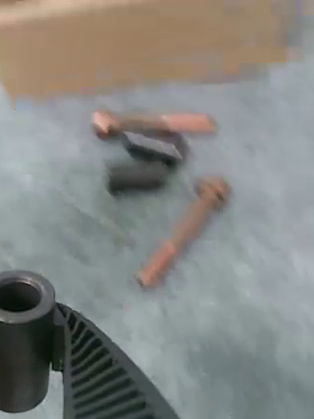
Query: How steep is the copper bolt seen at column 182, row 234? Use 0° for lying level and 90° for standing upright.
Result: 4 degrees
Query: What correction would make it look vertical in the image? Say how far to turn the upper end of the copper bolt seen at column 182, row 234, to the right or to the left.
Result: turn it left by 38 degrees
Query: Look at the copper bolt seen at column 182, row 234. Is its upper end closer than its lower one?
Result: no
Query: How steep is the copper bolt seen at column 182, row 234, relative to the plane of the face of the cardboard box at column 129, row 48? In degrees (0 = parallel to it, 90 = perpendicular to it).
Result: 51 degrees
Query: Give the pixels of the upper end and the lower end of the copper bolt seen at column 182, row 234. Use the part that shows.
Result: column 225, row 179 and column 142, row 285
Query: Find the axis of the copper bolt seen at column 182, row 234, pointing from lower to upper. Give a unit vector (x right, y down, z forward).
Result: x=0.57, y=-0.73, z=0.39
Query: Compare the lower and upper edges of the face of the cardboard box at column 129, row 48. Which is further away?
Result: lower
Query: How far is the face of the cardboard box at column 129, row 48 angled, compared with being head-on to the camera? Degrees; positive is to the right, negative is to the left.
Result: 5
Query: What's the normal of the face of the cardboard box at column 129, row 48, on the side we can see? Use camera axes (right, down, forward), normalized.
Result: x=0.07, y=0.85, z=-0.52
